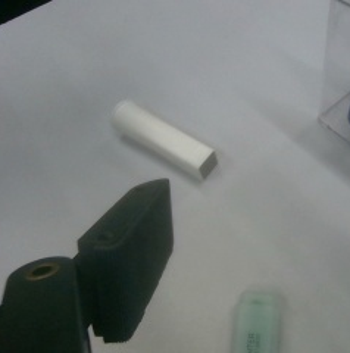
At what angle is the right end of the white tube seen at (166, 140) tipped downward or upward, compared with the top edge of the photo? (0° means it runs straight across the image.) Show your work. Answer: Ends: right (214, 168); left (113, 110)
Result: down by 30°
